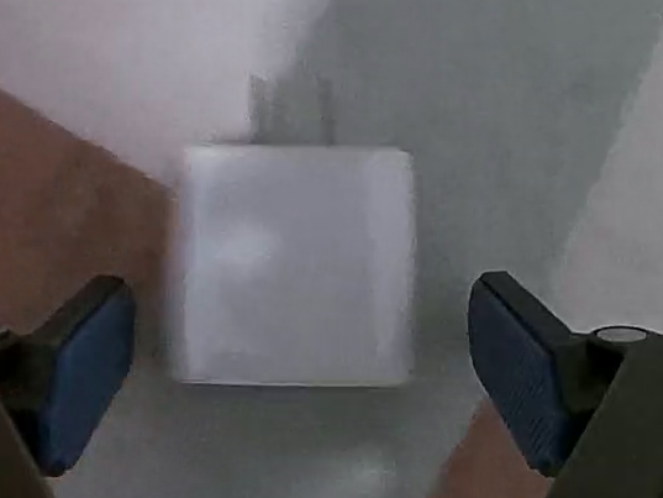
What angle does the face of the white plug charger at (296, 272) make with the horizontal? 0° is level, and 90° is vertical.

5 deg

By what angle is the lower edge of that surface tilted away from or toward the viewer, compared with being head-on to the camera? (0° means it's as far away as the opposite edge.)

7 deg toward the viewer

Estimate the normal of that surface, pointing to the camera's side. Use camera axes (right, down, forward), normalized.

(0.02, -0.15, -0.99)

